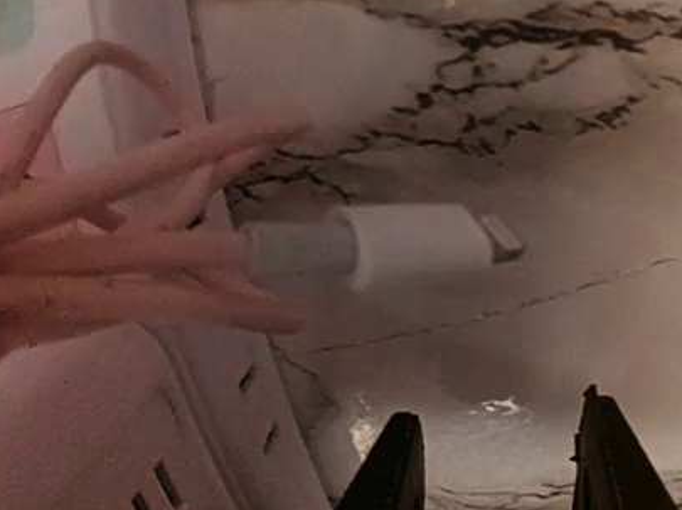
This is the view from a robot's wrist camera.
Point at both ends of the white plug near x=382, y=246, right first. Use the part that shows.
x=522, y=237 and x=242, y=251

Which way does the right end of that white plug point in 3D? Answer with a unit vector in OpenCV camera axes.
(0.98, -0.05, -0.18)

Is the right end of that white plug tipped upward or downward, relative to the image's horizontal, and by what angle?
Upward by 3°

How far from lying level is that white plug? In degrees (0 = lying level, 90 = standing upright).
2°

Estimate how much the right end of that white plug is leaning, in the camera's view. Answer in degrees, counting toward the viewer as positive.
7

